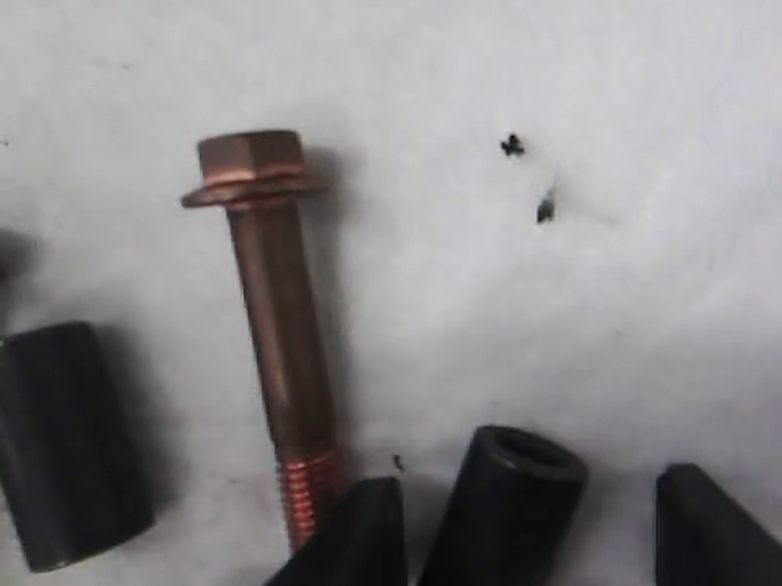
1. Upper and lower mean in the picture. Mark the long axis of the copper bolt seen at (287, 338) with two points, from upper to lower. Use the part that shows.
(245, 132) and (327, 542)
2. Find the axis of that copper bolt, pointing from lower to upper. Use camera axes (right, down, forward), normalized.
[-0.18, -0.98, -0.04]
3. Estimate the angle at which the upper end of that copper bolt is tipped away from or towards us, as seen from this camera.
4° towards
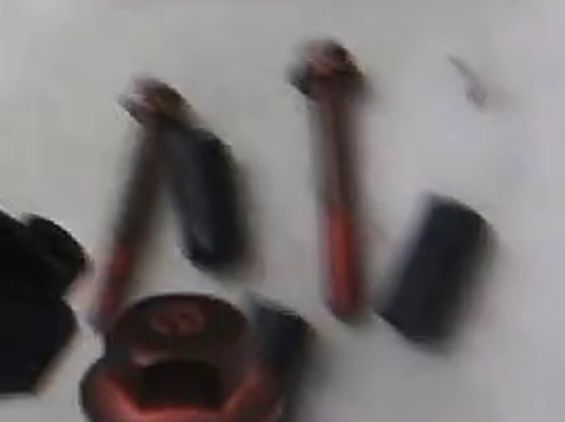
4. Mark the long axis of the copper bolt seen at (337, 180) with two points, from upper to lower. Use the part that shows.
(328, 42) and (345, 318)
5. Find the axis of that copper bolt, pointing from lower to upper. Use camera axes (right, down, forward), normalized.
[-0.03, -0.92, 0.40]
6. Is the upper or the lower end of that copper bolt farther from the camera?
upper
